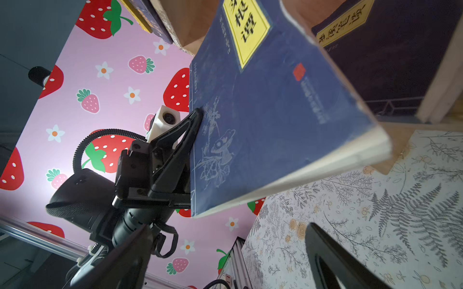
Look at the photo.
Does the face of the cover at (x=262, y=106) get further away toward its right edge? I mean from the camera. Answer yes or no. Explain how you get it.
Normal (right, down, forward): (-0.80, -0.19, -0.56)
Result: No
